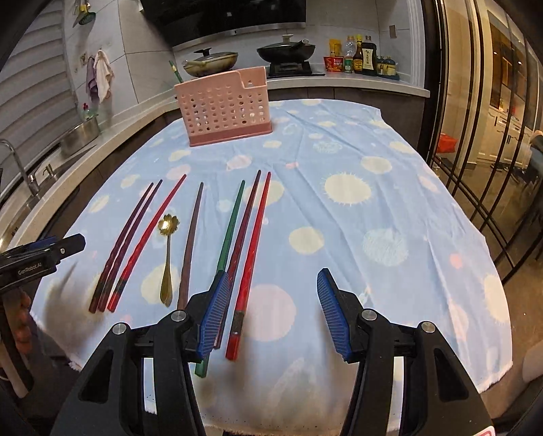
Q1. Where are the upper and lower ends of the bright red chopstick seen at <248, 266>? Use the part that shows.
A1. <269, 172> and <230, 360>

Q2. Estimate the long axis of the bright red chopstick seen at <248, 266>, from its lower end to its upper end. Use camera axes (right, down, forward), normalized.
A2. (0.11, -0.69, 0.72)

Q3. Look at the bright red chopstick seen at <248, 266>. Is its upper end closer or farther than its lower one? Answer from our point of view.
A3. Farther

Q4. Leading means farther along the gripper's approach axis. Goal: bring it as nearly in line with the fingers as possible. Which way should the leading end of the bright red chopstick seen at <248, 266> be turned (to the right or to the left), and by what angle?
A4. Turn it 7° to the left

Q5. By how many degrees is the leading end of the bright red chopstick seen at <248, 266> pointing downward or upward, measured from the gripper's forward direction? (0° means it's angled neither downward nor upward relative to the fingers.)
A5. 30° upward

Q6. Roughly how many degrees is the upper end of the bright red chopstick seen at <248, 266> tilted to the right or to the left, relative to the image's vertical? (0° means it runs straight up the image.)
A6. 12° to the right

